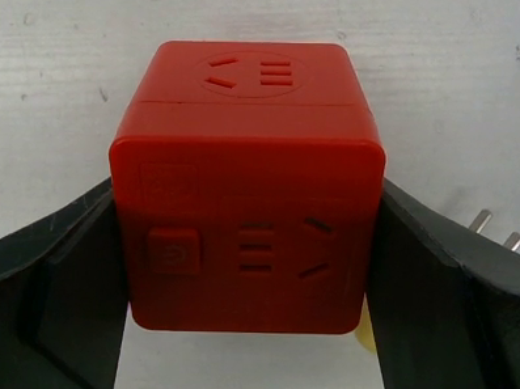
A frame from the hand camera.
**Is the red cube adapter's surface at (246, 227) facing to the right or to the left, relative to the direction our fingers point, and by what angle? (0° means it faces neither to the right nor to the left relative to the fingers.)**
0°

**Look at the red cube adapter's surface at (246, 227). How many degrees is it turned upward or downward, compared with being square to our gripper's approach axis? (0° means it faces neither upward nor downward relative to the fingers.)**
upward by 23°

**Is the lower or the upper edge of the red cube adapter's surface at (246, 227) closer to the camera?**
the upper edge

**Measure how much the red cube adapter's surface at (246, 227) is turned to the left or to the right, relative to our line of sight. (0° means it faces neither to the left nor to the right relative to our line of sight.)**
to the left by 1°

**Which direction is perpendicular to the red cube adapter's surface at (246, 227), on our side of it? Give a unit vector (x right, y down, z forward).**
[0.00, 0.58, -0.82]

